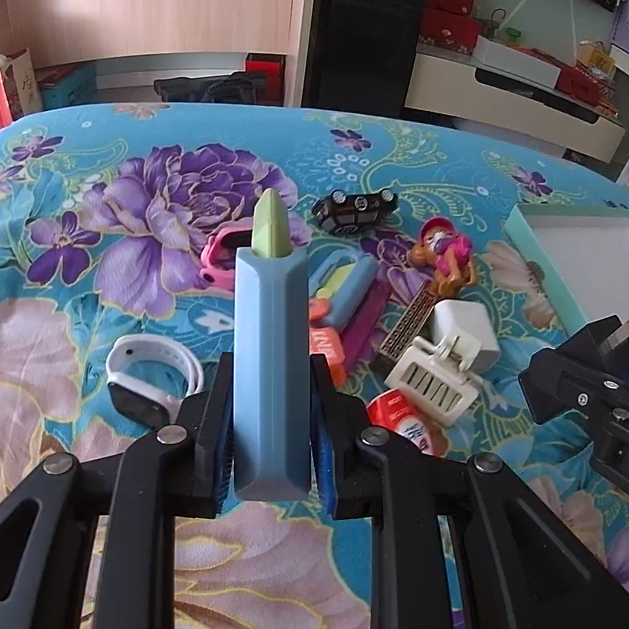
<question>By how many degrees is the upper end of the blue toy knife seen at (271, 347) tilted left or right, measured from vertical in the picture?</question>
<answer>0 deg</answer>
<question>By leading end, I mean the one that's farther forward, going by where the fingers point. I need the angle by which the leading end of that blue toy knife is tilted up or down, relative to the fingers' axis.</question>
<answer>49 deg up</answer>
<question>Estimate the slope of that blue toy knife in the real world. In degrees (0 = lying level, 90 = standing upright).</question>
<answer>16 deg</answer>
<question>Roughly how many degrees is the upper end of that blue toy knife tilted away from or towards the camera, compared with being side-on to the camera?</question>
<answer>16 deg away from the camera</answer>
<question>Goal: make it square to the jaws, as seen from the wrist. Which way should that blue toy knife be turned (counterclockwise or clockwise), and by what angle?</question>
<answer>0 deg</answer>
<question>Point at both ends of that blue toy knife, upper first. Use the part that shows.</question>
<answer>(270, 191) and (271, 502)</answer>
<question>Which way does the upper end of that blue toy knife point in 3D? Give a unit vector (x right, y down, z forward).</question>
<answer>(-0.05, -0.95, 0.31)</answer>
